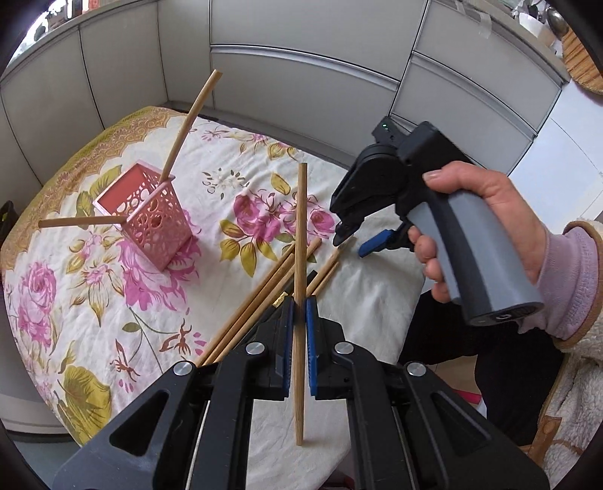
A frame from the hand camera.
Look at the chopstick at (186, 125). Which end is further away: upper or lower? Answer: Lower.
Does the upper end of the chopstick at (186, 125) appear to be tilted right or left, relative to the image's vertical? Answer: Right.
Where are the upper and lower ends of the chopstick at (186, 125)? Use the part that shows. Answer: (218, 71) and (161, 183)
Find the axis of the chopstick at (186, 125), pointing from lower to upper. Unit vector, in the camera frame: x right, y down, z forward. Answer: (0.62, -0.60, -0.50)
